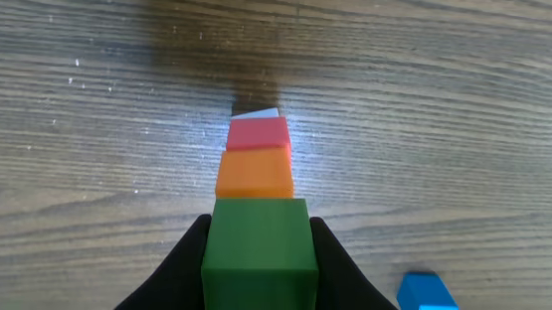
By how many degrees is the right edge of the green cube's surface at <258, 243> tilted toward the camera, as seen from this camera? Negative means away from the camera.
2
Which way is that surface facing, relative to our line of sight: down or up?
Up.
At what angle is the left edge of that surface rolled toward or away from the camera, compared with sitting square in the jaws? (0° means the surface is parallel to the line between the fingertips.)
1 degree toward.
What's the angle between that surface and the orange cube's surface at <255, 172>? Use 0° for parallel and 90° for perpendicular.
3 degrees.
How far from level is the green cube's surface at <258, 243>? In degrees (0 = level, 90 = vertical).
87 degrees.
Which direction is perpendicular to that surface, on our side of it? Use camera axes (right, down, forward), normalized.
(0.00, -0.86, -0.51)
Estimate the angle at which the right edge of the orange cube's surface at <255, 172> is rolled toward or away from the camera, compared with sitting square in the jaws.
0 degrees.
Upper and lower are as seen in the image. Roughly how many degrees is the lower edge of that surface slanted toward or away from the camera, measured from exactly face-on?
54 degrees toward.
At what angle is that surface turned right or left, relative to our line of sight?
5 degrees left.
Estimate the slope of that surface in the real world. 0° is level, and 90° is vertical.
84 degrees.
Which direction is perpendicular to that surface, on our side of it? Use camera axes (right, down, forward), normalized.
(-0.02, -0.83, -0.55)
